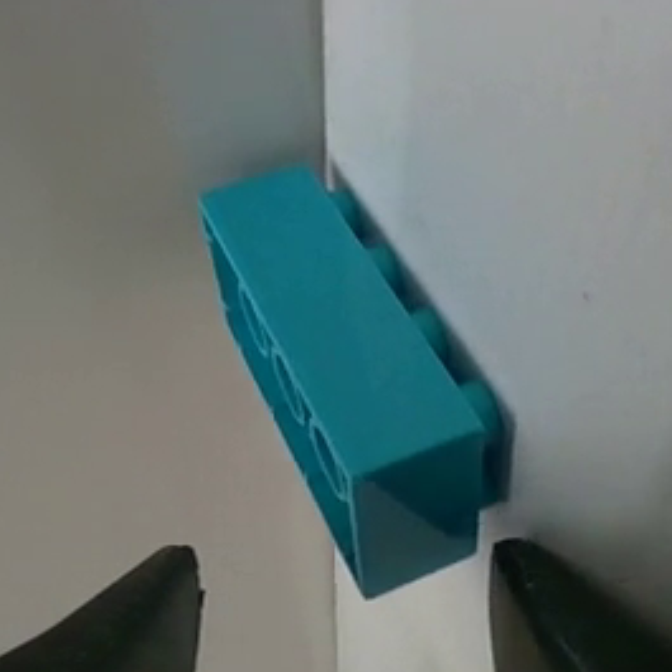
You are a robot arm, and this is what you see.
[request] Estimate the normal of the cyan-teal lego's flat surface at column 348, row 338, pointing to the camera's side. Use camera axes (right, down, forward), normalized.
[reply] [-0.07, -0.68, -0.73]
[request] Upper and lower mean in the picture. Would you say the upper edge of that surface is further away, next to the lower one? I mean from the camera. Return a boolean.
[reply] True
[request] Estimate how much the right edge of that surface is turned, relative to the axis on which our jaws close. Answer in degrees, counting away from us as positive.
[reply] -1
